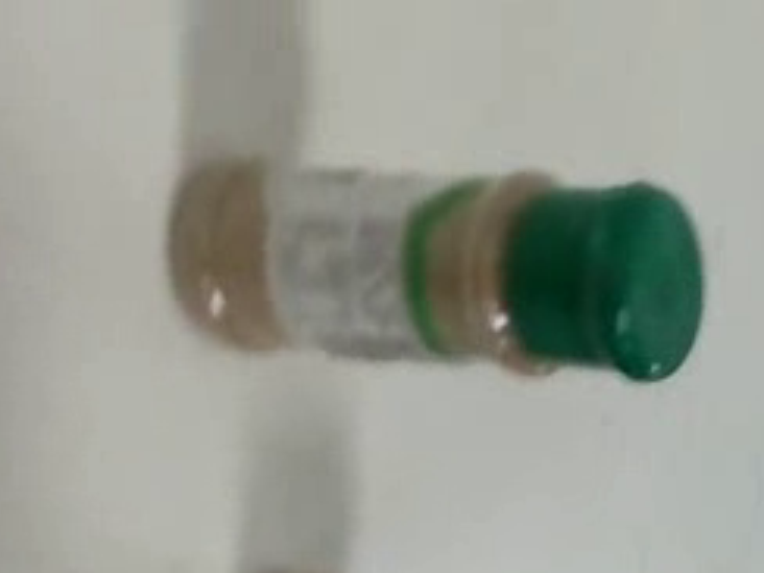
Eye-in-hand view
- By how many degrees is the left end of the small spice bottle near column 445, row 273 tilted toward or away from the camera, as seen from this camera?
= away from the camera by 35 deg
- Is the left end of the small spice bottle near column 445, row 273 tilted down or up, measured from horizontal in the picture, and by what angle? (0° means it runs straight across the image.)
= up by 4 deg
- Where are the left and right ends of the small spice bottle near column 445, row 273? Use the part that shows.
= column 170, row 252 and column 702, row 292
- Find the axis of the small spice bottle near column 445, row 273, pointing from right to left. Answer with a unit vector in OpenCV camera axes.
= x=-0.81, y=-0.03, z=0.59
